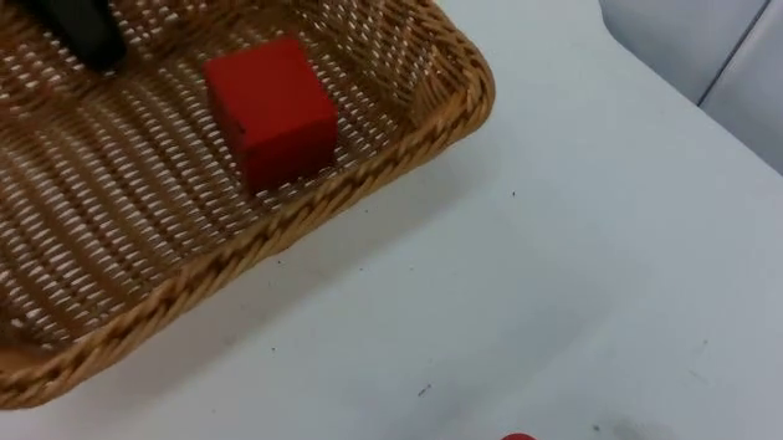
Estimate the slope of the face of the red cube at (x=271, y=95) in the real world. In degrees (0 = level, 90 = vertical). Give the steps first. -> Normal (right, down, forward): x=0.10, y=-0.48, z=-0.87
Up: x=0.13, y=-0.57, z=-0.81
Result: 6 degrees
